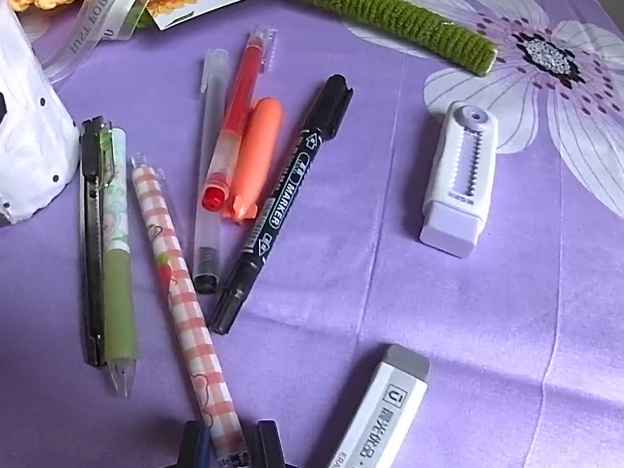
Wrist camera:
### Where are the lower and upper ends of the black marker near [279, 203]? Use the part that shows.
[214, 333] and [343, 76]

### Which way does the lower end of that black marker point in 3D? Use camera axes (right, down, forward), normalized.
x=-0.35, y=0.78, z=-0.52

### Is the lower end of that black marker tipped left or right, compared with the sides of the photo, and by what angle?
Left by 27 degrees.

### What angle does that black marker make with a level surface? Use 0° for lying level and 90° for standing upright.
1 degree.

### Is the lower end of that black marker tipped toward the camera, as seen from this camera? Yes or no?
Yes.

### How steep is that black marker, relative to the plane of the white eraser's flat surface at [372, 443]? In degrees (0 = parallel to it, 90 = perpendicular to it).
0 degrees.

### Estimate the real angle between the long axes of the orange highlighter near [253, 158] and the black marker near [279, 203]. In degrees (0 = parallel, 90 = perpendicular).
12 degrees.

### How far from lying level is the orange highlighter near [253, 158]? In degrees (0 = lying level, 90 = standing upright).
3 degrees.

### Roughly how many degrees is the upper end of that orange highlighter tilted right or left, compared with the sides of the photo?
Right by 14 degrees.

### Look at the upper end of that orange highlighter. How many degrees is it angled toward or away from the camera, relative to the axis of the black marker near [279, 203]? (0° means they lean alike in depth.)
Away by 2 degrees.

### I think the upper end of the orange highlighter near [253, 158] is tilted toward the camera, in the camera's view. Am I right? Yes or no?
No.

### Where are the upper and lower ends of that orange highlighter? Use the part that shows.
[270, 96] and [237, 222]

